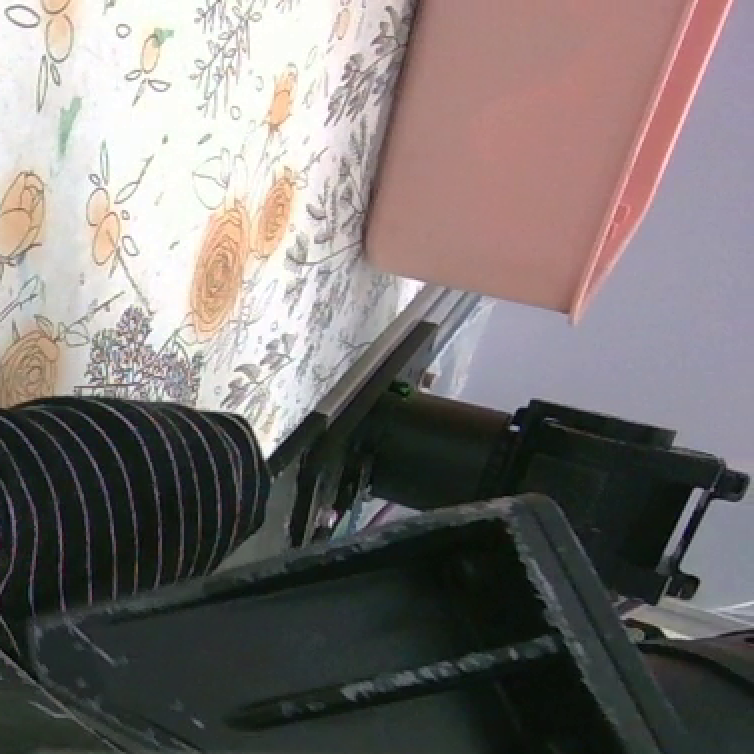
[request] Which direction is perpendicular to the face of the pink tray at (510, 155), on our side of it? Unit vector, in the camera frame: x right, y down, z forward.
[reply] (-0.39, 0.24, -0.89)
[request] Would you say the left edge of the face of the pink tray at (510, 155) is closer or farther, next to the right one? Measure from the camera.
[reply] farther
